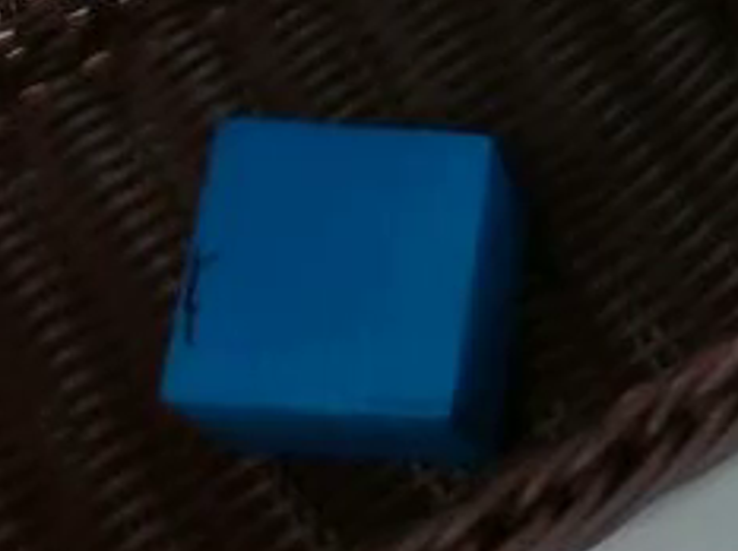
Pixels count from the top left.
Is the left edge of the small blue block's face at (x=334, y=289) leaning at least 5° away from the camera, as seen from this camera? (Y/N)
Y
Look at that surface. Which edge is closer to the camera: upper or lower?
Lower.
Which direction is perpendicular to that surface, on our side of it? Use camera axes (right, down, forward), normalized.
(-0.20, -0.29, -0.93)
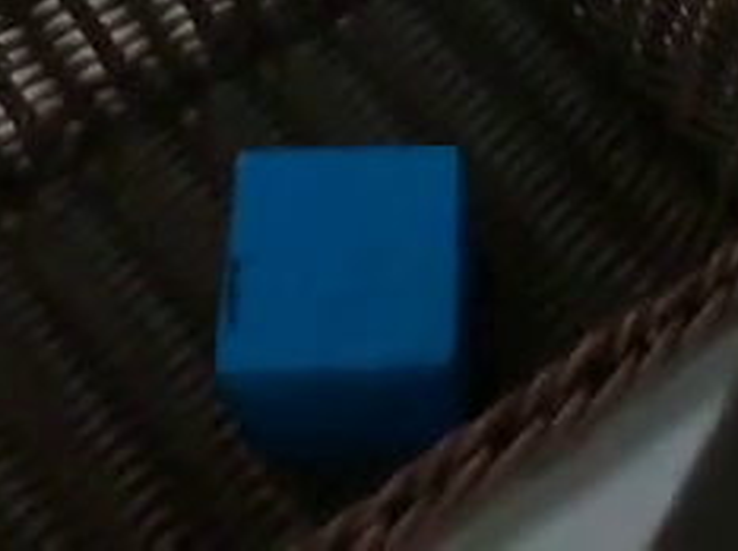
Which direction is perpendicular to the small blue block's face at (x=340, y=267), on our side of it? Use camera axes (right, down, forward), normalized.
(-0.10, -0.43, -0.90)
